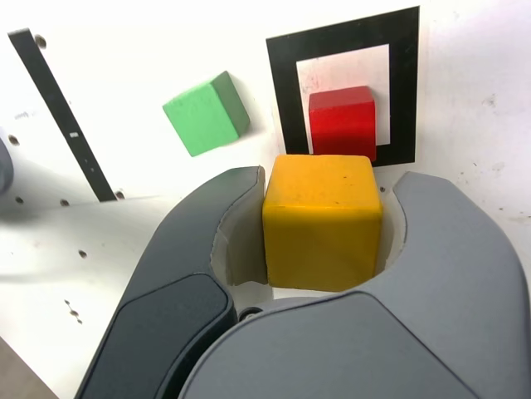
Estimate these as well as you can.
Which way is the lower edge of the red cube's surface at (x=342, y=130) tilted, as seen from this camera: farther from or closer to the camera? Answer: farther
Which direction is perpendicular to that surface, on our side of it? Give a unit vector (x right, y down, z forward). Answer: (-0.12, 0.51, -0.85)
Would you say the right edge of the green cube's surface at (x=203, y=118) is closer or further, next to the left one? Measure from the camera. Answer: closer
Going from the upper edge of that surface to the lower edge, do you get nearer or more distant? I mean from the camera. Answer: more distant
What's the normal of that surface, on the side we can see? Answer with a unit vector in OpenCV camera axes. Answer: (-0.11, 0.51, -0.85)
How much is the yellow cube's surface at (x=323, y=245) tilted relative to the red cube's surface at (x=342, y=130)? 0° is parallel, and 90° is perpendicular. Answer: 4 deg
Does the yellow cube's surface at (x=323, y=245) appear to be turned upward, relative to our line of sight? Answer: no
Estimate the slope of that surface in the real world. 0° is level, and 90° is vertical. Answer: 5 deg
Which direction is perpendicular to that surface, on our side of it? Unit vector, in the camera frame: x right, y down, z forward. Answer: (-0.18, 0.46, -0.87)
